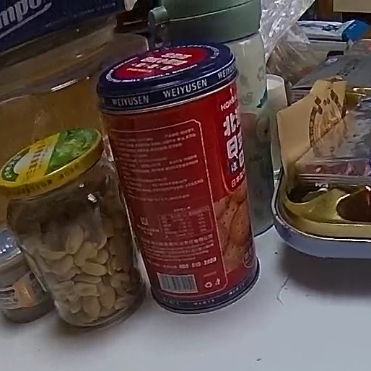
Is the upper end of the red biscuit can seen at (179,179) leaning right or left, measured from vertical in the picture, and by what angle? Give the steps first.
Ends: upper (159,48); lower (205,311)
Result: 10° left
